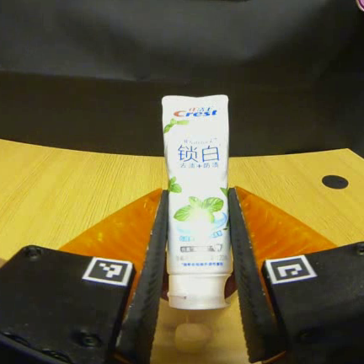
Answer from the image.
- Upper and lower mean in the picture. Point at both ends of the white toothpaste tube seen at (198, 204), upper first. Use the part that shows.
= (195, 95) and (201, 309)
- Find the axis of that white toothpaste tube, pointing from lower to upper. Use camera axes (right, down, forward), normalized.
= (0.00, -1.00, 0.10)
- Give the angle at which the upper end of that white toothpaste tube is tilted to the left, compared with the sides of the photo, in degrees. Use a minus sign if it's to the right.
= 1
